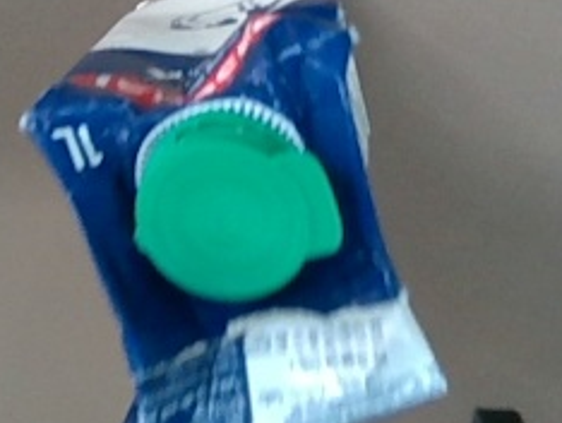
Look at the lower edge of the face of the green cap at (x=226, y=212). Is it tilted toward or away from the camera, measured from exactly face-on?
Away
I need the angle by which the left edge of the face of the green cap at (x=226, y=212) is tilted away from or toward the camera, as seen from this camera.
6° away
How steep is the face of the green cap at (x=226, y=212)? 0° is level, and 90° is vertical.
1°
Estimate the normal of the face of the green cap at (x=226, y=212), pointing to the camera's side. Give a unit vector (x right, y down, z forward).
(-0.04, 0.33, -0.94)
